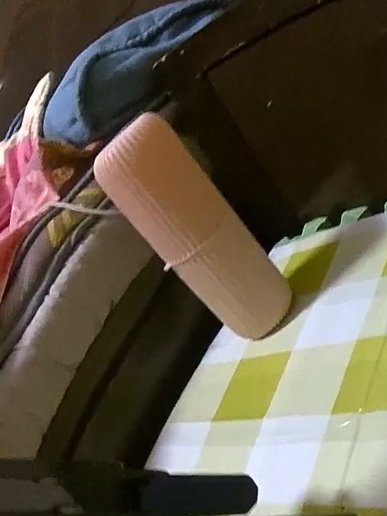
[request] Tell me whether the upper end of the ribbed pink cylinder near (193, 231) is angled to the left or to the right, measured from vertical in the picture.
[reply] Left.
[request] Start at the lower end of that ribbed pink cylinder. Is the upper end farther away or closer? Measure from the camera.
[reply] Closer.
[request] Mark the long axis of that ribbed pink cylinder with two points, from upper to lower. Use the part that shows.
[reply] (117, 135) and (275, 327)
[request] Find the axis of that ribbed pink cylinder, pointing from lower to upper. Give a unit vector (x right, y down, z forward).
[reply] [-0.65, -0.69, -0.32]
